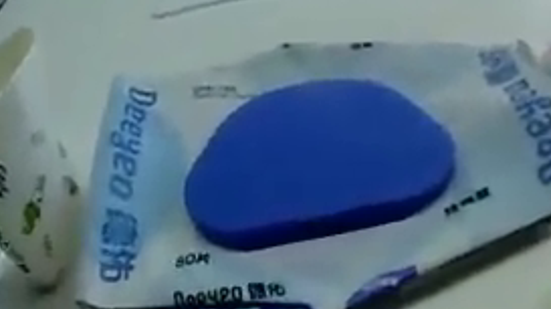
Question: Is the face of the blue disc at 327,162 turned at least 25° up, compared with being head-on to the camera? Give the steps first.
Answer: Normal (right, down, forward): [-0.21, -0.65, -0.73]
Result: Yes.

